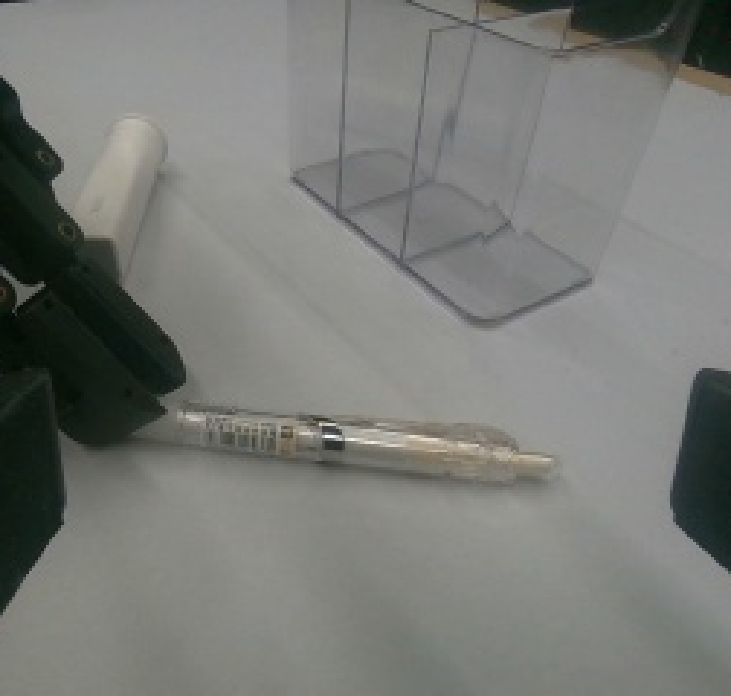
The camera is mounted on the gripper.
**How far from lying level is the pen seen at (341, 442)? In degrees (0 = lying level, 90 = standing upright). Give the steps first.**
Ends: right (555, 464); left (137, 420)
Axis, left to right (right, down, forward): x=0.99, y=0.10, z=0.06
Up: x=0.09, y=-0.75, z=-0.66
Result: 2°

